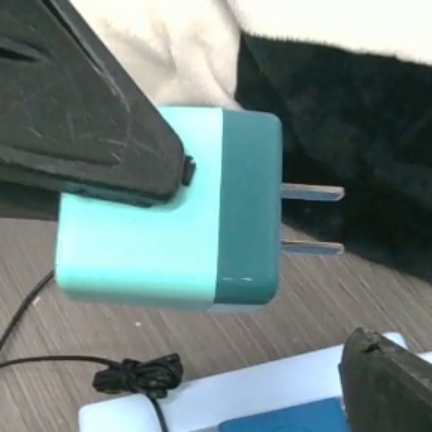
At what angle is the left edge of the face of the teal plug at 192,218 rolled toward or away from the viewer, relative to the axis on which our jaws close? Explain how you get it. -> Normal (right, down, forward): (0.10, -0.28, -0.96)
Line between the fingertips: (1.00, 0.00, 0.07)
Result: 2° toward the viewer
